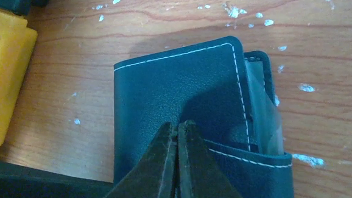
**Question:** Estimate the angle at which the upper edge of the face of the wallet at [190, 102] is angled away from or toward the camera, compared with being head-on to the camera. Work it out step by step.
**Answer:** Normal (right, down, forward): [-0.49, 0.02, -0.87]
Result: Toward by 2 degrees.

